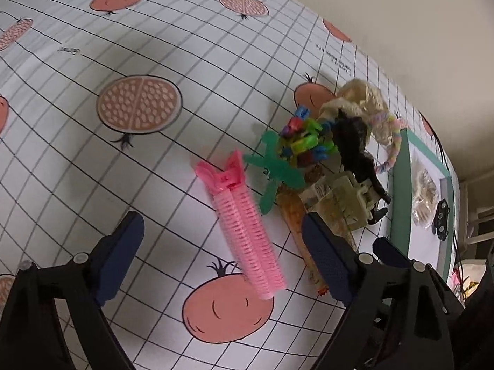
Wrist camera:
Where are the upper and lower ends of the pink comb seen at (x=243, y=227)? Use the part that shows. (x=214, y=156) and (x=273, y=297)
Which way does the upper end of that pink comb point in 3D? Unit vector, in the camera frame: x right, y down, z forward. x=-0.39, y=-0.92, z=0.02
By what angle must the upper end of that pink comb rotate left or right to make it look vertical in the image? Turn it right by 23°.
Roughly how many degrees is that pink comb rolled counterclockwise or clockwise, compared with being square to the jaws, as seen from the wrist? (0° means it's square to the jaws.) Counterclockwise by 25°.
